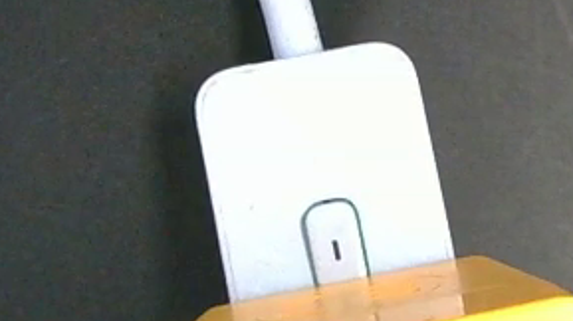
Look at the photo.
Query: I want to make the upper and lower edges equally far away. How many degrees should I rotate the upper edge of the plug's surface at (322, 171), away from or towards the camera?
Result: turn it 4° towards the camera
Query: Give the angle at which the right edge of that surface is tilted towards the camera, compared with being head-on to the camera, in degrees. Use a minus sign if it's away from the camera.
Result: 0
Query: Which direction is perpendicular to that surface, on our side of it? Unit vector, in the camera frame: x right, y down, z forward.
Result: (-0.05, -0.08, -1.00)
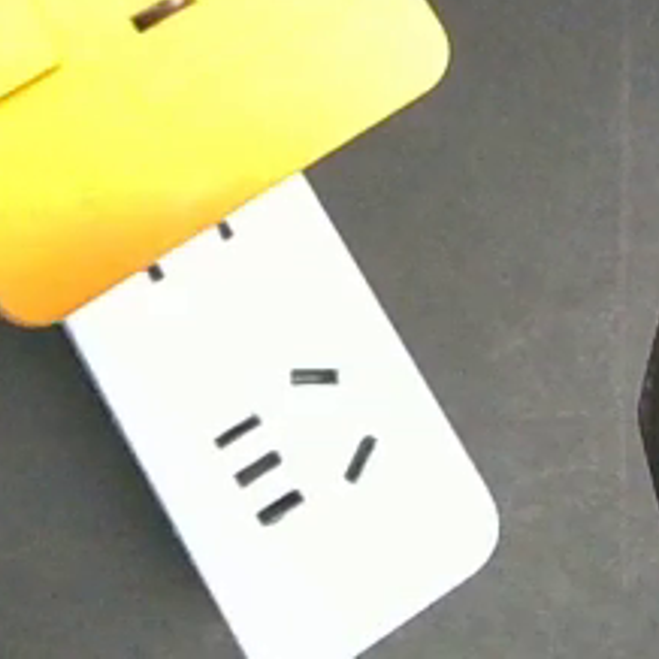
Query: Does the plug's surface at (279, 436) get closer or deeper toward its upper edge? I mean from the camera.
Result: closer
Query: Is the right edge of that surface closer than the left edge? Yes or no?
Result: no
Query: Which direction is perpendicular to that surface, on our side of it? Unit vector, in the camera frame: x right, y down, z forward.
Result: (0.28, 0.07, -0.96)
